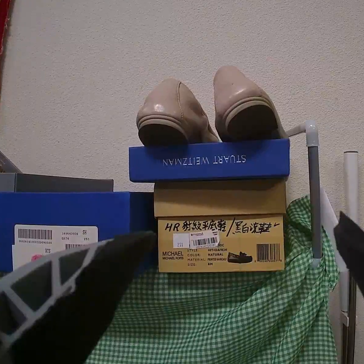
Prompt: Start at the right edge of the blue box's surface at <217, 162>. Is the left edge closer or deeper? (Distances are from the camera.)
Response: deeper

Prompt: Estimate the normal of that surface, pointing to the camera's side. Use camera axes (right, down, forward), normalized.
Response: x=-0.32, y=0.12, z=-0.94

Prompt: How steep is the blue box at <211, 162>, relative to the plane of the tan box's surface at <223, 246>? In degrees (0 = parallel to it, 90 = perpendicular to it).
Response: 6°

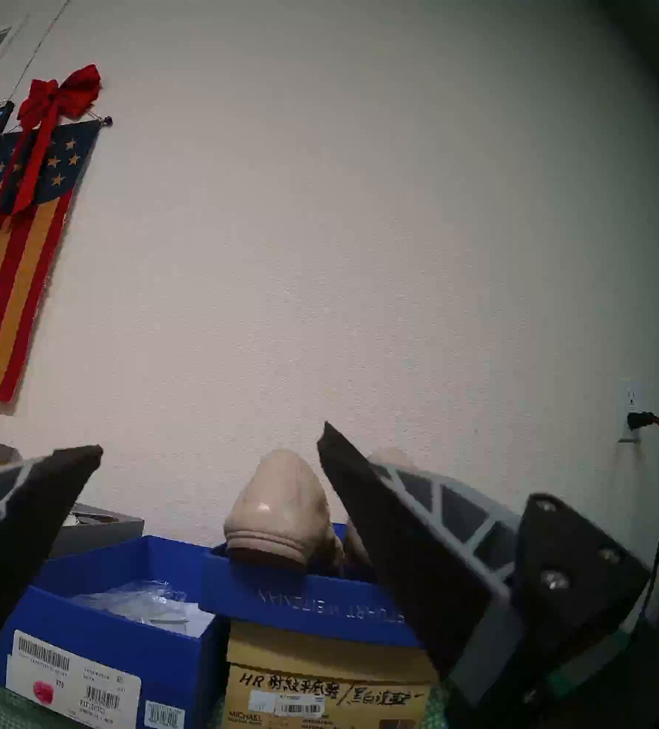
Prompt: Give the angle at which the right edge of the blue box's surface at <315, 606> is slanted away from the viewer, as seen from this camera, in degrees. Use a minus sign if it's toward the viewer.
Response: -6

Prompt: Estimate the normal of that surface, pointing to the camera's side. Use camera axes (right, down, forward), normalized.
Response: x=-0.03, y=-0.18, z=-0.98

